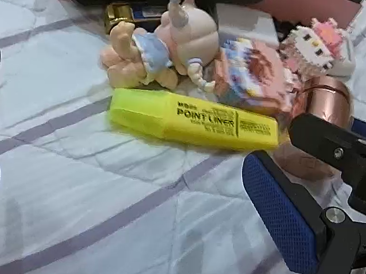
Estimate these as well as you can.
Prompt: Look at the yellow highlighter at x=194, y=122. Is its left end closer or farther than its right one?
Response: Closer

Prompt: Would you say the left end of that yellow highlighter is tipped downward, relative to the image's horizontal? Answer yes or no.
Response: No

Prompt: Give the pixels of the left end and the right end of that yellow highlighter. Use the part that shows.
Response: x=108, y=105 and x=281, y=137

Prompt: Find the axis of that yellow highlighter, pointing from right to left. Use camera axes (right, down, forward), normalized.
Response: x=-0.94, y=-0.17, z=-0.29

